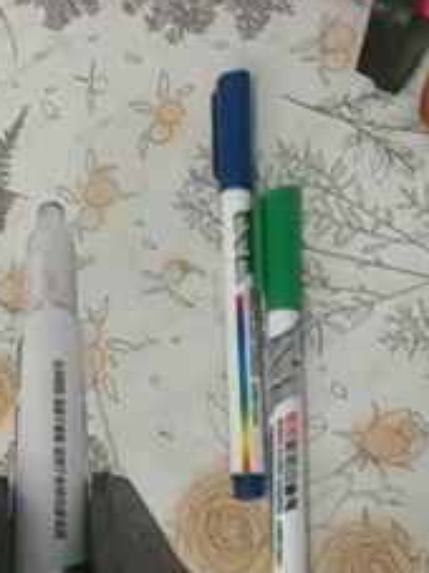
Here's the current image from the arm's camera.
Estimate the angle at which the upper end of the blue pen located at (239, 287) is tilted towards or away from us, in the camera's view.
18° away from us
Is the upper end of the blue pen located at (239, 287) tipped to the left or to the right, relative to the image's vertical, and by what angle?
2° to the left
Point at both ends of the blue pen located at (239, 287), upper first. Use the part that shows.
(230, 71) and (247, 498)
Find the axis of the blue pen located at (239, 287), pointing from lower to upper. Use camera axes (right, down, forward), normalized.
[-0.04, -0.95, 0.30]
